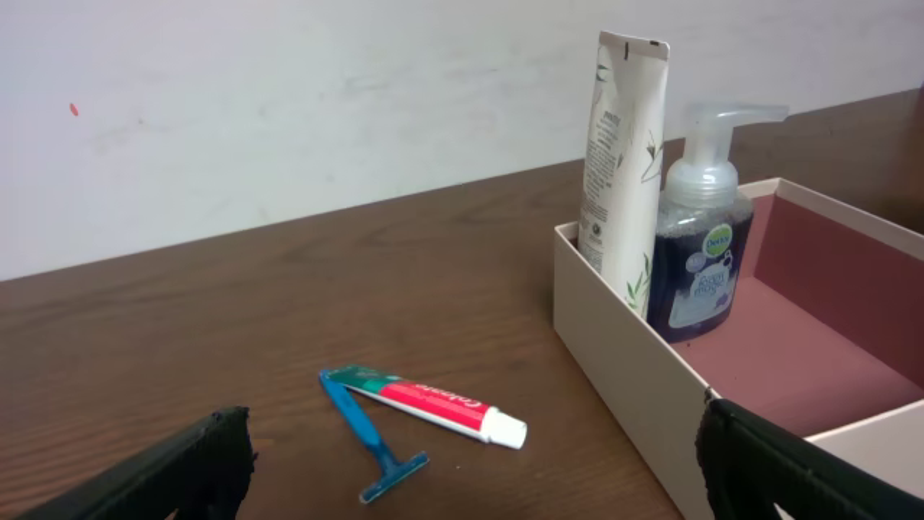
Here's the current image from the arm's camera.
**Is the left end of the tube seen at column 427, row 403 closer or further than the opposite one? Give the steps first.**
Ends: left column 330, row 368; right column 525, row 437
Axis, right to left (right, down, forward): x=-0.87, y=-0.16, z=0.46
Result: further

